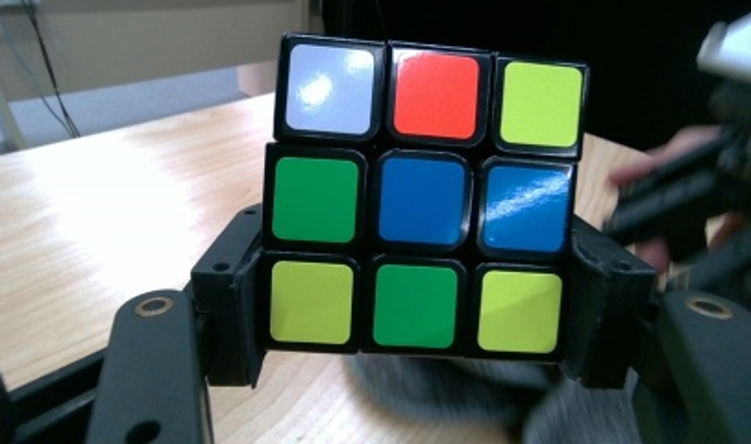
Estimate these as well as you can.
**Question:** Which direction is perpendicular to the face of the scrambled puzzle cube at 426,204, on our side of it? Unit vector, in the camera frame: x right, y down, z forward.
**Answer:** [0.03, 0.02, -1.00]

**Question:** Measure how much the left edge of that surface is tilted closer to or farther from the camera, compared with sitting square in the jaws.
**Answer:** 1 degree farther

